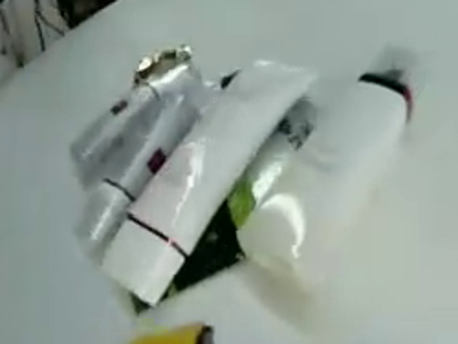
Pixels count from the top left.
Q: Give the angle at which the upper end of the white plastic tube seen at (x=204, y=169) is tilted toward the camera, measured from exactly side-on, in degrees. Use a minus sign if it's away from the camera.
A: -28
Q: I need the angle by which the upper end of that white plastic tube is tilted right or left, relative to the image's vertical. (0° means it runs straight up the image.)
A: 37° right.
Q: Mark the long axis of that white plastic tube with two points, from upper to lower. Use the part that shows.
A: (x=294, y=58) and (x=125, y=287)
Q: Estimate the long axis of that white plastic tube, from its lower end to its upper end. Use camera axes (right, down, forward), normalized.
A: [0.53, -0.73, 0.43]
